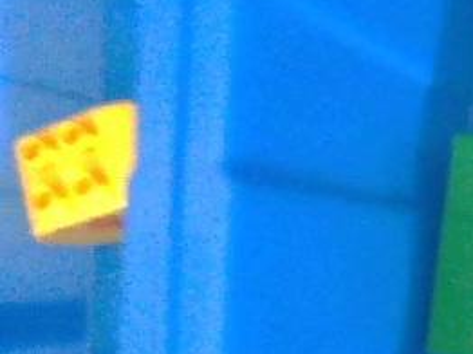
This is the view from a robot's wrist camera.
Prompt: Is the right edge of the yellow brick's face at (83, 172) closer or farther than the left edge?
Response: closer

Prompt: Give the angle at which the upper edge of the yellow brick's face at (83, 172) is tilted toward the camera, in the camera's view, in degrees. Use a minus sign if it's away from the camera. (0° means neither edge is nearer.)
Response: -4

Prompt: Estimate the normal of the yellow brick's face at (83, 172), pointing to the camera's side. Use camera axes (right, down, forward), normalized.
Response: x=-0.59, y=-0.05, z=-0.80

